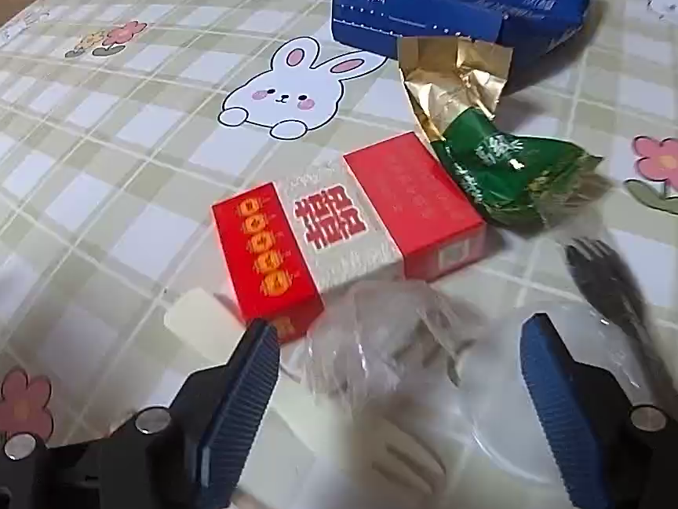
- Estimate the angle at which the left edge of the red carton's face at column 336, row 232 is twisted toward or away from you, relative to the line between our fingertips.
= Away from me by 2 degrees.
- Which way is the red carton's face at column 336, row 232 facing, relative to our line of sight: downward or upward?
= Upward.
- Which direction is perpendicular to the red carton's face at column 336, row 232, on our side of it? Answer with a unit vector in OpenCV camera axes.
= (-0.14, -0.58, -0.81)
